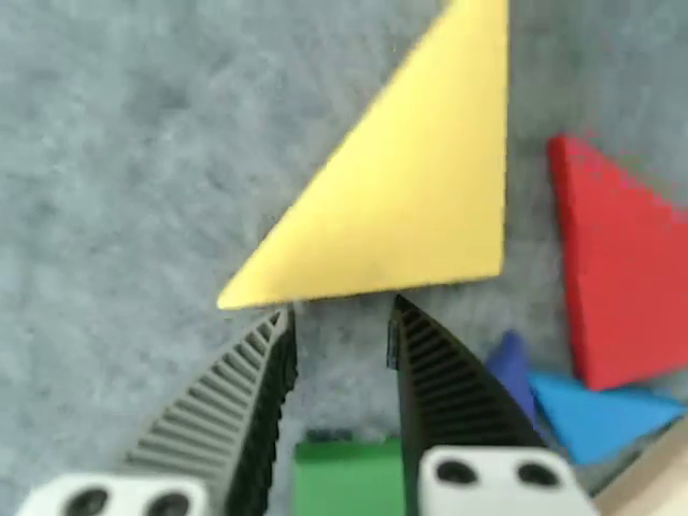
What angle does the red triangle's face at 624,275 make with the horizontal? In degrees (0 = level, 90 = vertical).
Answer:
3°
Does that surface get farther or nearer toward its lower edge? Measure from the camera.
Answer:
farther
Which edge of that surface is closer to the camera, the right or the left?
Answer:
the left edge
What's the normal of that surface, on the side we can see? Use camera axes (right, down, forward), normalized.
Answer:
x=0.07, y=0.27, z=-0.96
